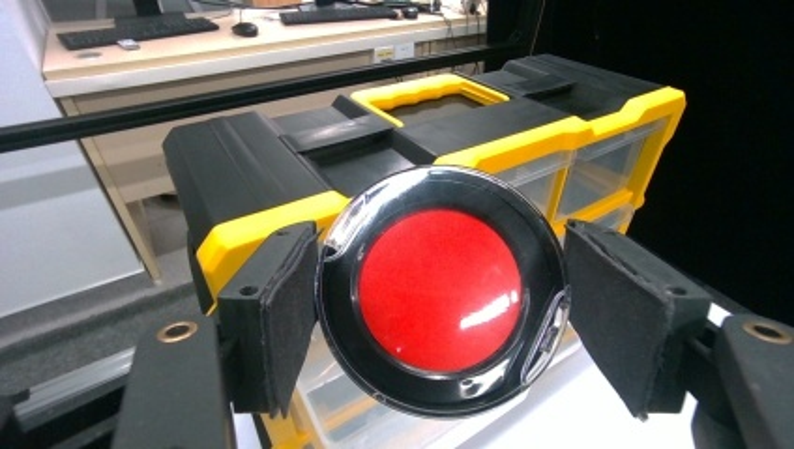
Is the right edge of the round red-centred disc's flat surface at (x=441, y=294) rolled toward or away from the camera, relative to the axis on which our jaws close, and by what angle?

Away by 2 degrees.

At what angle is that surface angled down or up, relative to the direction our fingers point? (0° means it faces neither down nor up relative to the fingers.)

Up by 34 degrees.

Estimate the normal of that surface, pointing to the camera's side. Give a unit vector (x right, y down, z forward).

[0.04, -0.28, -0.96]

